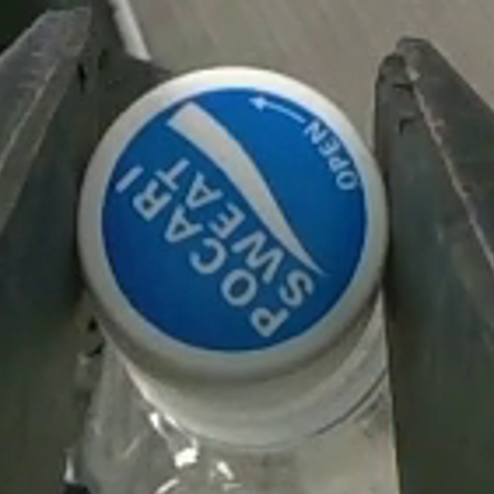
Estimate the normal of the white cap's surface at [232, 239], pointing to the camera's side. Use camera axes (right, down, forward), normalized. (-0.07, -0.18, -0.98)
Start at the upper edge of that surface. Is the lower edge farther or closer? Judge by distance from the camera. Closer
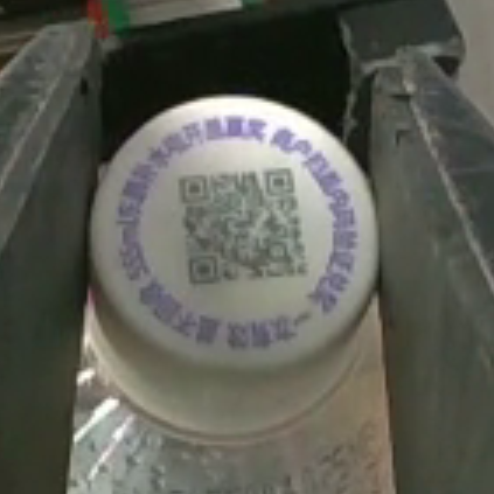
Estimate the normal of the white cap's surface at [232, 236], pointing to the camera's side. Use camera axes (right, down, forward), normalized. (0.06, -0.31, -0.95)
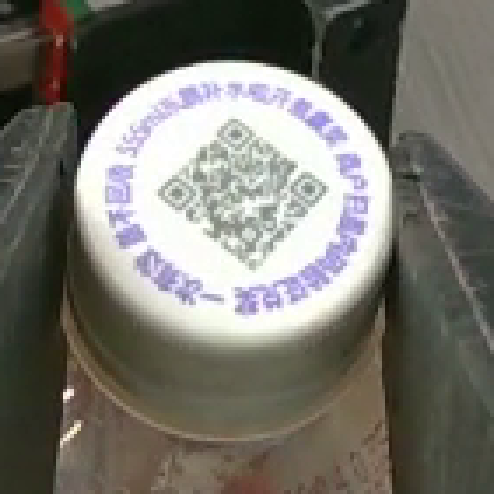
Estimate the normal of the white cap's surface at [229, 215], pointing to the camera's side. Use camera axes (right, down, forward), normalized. (0.06, -0.47, -0.88)
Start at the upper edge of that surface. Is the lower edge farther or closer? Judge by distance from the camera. Closer
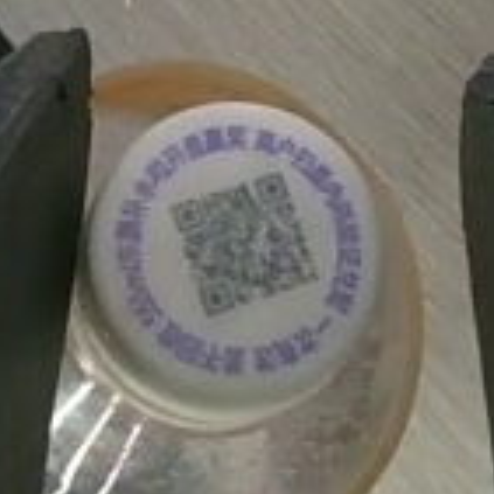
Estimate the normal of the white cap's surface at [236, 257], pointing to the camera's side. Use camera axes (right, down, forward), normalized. (0.10, -0.12, -0.99)
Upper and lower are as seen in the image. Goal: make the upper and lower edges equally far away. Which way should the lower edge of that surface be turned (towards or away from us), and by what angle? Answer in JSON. {"turn": "away", "degrees": 6}
